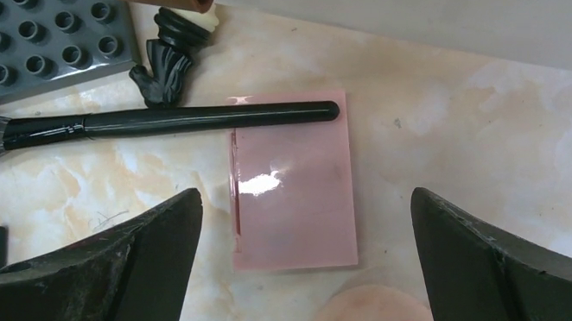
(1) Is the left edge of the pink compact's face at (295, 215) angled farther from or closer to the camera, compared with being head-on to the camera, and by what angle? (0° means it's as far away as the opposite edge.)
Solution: 0°
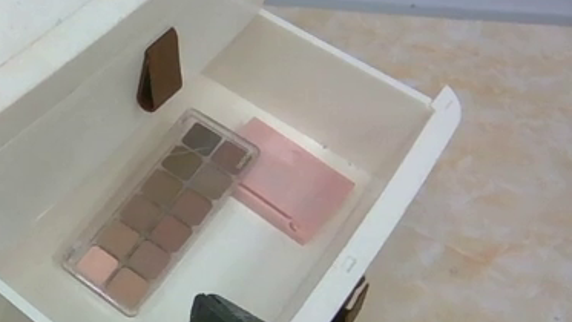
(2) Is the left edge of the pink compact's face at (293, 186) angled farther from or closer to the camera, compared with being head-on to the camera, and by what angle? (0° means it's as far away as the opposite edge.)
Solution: closer by 22°
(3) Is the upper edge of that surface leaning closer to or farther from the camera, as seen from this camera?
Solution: farther
